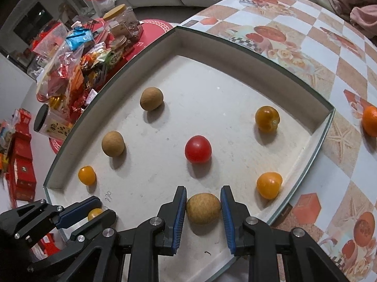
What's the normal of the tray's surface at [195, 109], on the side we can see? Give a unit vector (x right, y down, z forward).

x=-0.23, y=-0.33, z=-0.92

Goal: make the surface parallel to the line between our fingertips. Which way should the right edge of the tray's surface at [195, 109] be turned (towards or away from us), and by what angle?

Turn it away from us by 8 deg

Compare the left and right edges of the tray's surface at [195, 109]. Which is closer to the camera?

The right edge

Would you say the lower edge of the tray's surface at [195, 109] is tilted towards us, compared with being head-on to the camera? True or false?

True

